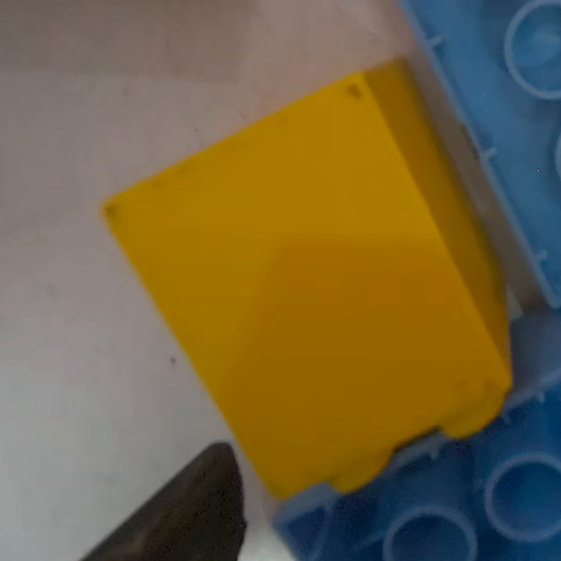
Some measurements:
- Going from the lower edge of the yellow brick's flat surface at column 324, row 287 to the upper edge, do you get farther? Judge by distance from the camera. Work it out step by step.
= Normal (right, down, forward): x=-0.30, y=0.39, z=-0.87
Result: No.
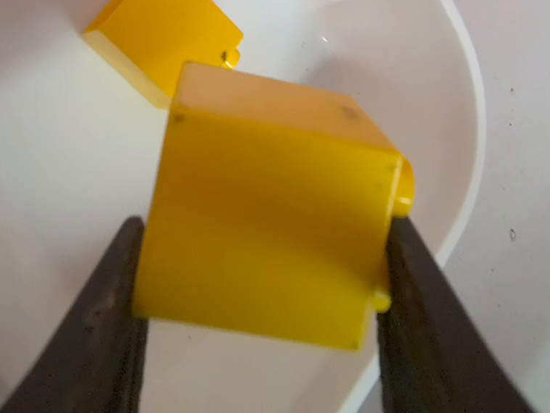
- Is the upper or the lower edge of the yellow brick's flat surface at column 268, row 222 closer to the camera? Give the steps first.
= Normal (right, down, forward): x=0.13, y=0.44, z=-0.89
Result: Upper.
